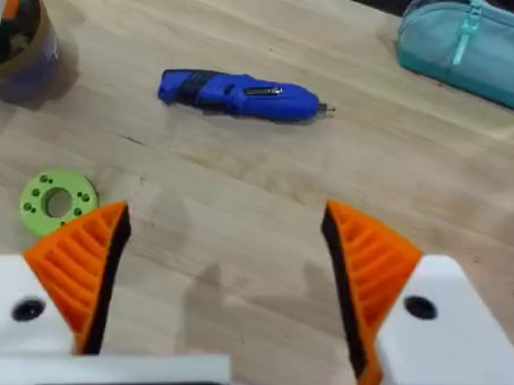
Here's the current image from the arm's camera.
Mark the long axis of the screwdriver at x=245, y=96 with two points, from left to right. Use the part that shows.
x=159, y=82 and x=331, y=111
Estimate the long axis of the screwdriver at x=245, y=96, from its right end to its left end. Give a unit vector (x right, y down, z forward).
[-0.98, -0.17, -0.08]
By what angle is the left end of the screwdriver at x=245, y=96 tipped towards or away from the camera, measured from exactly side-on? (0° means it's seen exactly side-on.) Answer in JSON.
{"direction": "towards", "degrees": 1}
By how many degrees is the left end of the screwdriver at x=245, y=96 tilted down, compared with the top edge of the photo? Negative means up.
-10
